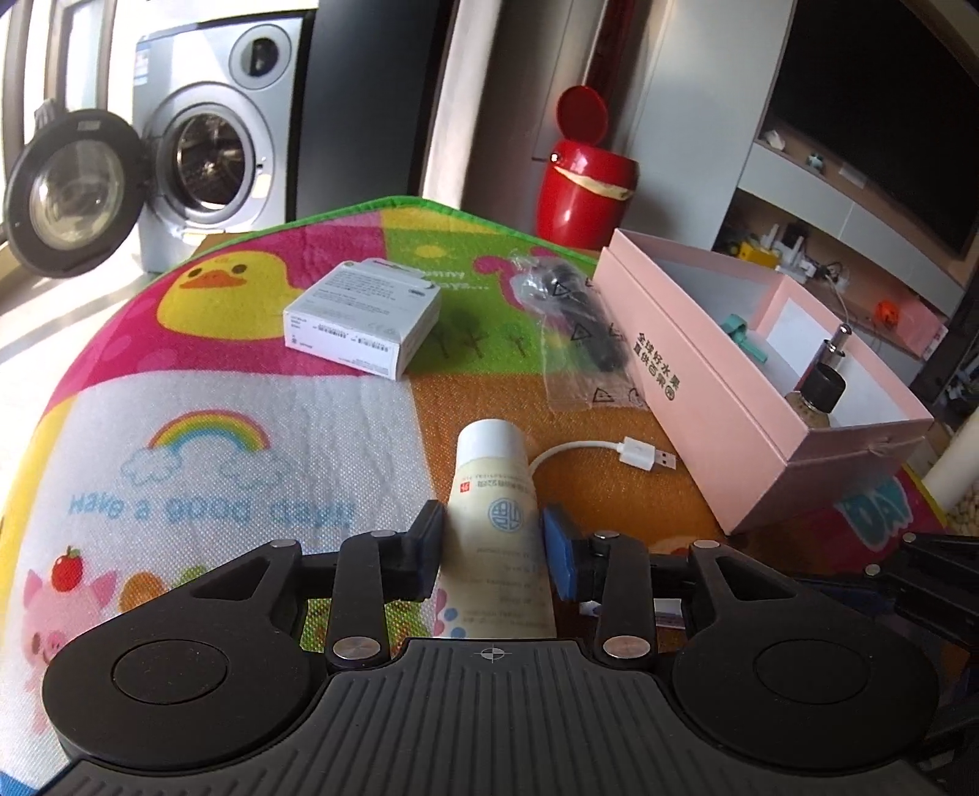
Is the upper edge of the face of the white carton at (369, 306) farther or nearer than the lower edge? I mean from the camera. Farther
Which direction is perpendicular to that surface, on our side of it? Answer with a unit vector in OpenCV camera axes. x=0.21, y=-0.73, z=-0.65
